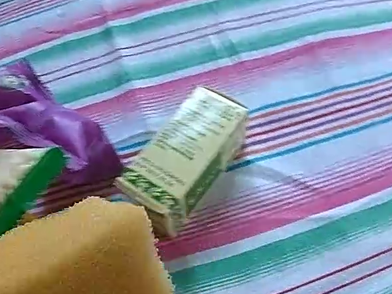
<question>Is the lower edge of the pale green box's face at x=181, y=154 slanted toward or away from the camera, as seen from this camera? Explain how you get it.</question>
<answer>Normal (right, down, forward): (-0.03, -0.55, -0.83)
Result: Toward</answer>
